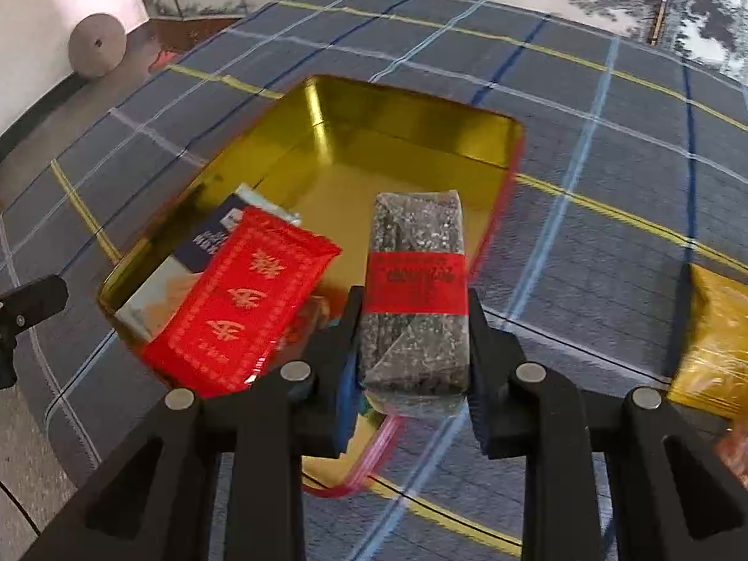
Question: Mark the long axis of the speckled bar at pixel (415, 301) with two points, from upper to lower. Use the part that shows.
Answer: (418, 189) and (413, 412)

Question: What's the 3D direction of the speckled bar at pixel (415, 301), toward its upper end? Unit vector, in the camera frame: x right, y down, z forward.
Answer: x=0.08, y=-0.90, z=0.43

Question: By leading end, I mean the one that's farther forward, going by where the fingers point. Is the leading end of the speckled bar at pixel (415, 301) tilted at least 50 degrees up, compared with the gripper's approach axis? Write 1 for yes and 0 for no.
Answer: 0

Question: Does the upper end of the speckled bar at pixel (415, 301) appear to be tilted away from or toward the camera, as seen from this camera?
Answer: Away.

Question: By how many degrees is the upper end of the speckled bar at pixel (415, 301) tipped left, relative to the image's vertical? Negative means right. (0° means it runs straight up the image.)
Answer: -1

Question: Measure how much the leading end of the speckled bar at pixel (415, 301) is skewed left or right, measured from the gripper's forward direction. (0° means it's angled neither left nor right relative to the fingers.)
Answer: Right by 2 degrees.

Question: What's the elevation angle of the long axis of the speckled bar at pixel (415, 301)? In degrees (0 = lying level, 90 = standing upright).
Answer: 4 degrees.

